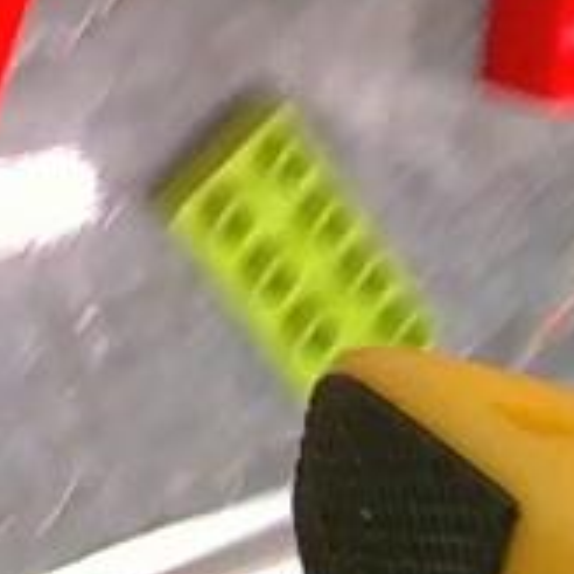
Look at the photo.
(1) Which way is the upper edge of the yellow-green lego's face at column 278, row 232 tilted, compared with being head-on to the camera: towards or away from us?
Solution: towards us
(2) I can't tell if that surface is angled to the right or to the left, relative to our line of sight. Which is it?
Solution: to the right
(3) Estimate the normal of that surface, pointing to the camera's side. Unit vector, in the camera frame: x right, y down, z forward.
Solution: (0.56, 0.30, -0.77)
